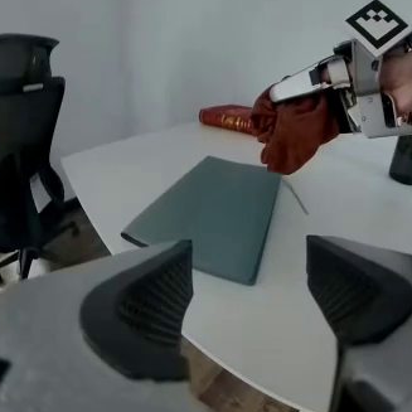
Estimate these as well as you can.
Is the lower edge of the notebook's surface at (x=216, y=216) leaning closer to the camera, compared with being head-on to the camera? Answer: yes
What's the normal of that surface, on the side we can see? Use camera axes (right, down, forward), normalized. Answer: (-0.06, -0.76, -0.65)
